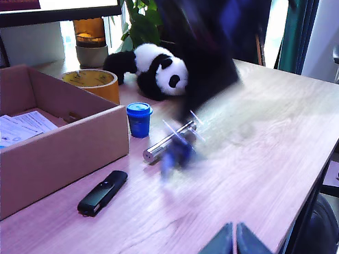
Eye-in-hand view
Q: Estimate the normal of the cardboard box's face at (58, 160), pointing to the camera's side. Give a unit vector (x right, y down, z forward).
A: [0.75, 0.37, -0.55]
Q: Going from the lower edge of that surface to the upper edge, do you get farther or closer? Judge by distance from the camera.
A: closer
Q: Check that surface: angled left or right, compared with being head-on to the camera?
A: right
